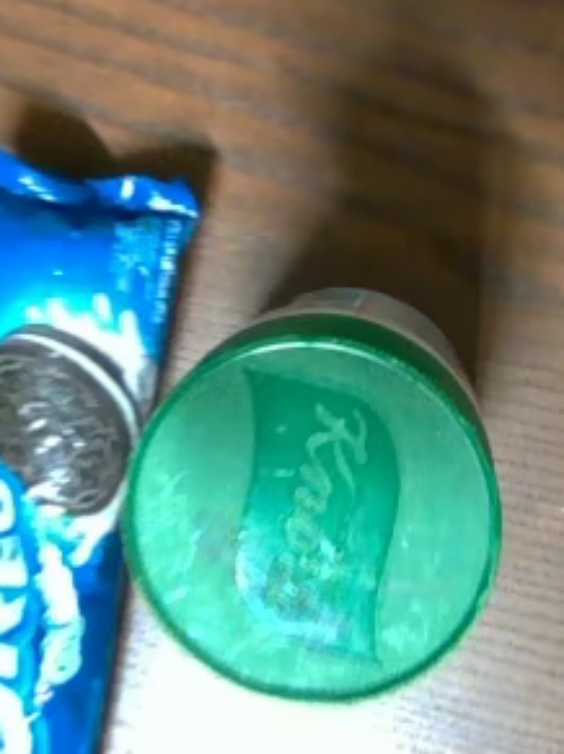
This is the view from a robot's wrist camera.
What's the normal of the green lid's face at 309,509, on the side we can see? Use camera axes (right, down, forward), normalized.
(-0.14, 0.18, -0.97)
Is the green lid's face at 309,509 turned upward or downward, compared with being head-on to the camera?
Down.
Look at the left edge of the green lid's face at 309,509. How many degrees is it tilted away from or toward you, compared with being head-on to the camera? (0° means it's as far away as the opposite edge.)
Away by 6°.
